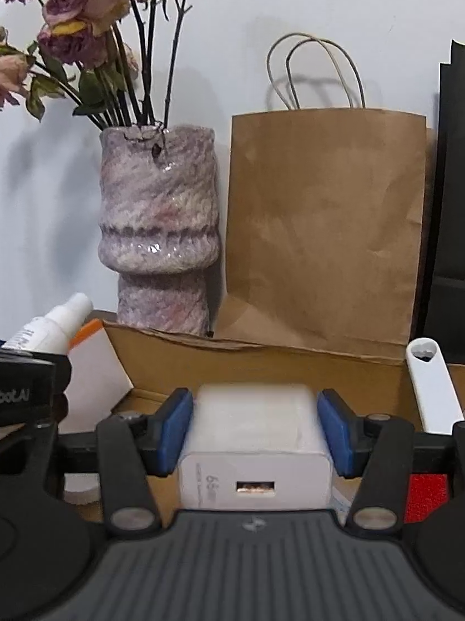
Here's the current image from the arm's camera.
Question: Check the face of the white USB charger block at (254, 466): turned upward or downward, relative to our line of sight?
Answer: down

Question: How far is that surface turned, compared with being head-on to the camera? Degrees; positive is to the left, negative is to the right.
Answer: 1

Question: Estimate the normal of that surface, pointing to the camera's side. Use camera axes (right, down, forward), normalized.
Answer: [-0.06, 0.14, -0.99]

